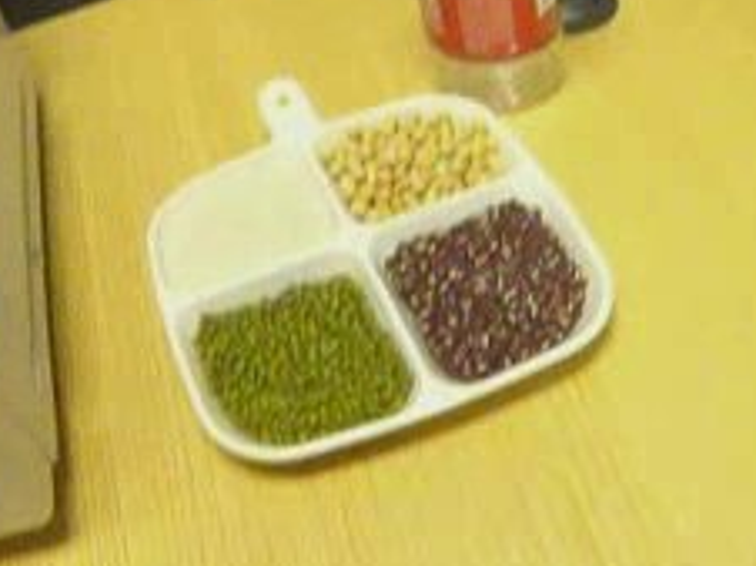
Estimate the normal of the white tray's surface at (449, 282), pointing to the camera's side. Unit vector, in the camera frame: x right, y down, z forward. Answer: [-0.20, -0.62, -0.76]
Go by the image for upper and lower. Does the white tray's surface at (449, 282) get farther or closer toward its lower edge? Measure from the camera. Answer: closer
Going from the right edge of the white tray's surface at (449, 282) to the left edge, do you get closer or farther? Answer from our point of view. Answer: farther
